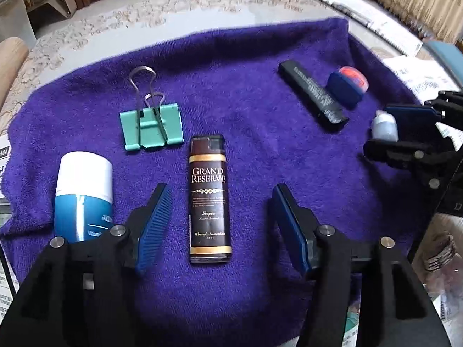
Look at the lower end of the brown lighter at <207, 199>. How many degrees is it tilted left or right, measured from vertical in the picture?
1° right.
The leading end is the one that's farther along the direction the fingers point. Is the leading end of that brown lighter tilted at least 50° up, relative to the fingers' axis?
Nope.
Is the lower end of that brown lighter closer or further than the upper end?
Closer.
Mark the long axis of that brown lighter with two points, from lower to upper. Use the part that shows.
<209, 264> and <206, 134>
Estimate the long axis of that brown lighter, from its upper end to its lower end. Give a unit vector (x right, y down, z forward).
[0.06, 0.92, -0.38]
